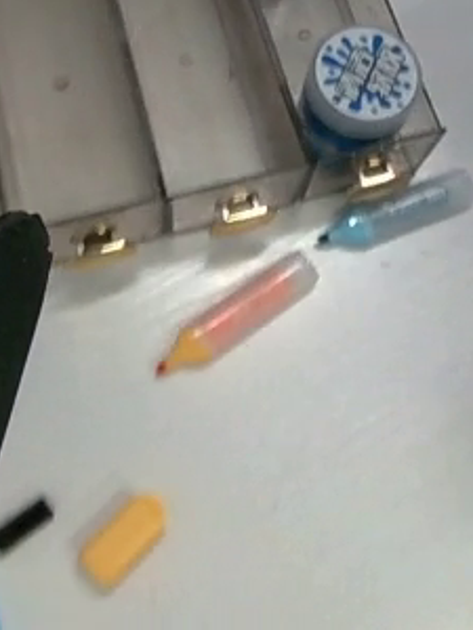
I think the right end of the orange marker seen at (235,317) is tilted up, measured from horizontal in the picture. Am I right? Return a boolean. True
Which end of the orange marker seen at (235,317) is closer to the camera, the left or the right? Left
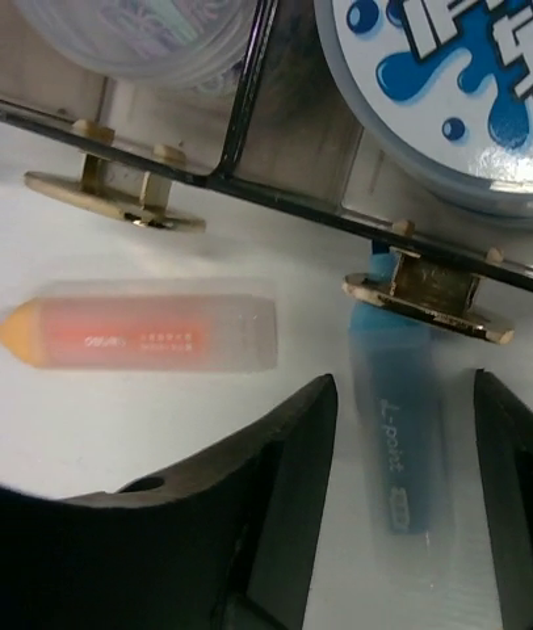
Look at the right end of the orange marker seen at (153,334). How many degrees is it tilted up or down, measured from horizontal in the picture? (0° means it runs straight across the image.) 1 degree down
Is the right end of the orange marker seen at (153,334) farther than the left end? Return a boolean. False
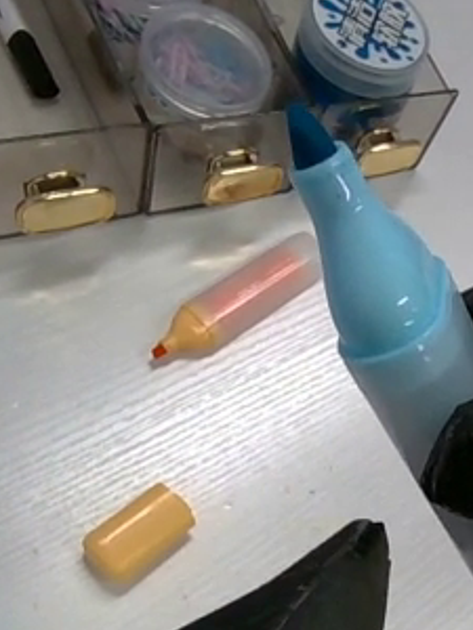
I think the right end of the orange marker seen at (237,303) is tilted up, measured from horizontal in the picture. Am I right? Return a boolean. True
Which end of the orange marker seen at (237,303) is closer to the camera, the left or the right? Left
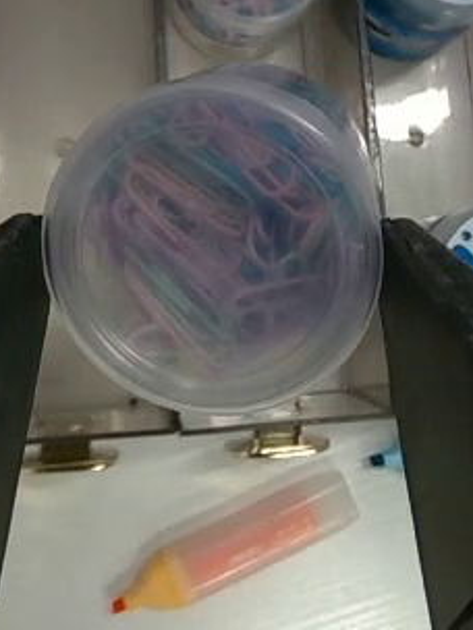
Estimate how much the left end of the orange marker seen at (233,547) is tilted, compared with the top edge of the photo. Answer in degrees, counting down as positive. 27
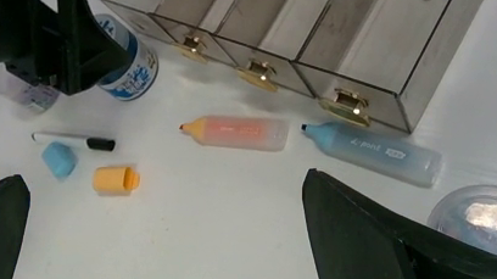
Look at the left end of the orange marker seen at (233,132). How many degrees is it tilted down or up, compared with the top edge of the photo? 5 degrees up
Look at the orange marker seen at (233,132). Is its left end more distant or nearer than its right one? More distant
